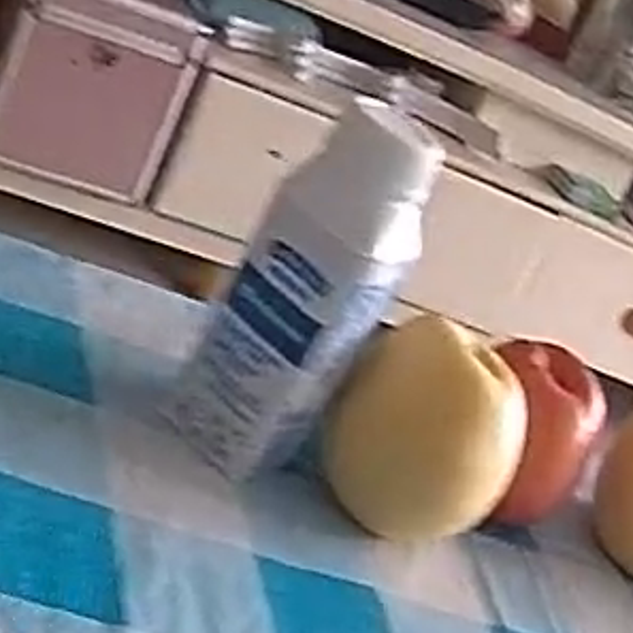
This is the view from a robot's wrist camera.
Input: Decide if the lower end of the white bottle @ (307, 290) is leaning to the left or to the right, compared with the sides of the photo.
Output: To the left
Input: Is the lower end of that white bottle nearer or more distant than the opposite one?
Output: More distant
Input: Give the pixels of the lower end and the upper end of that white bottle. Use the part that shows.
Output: (203, 459) and (400, 117)
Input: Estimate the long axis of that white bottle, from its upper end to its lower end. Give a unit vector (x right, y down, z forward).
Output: (-0.51, 0.81, 0.29)
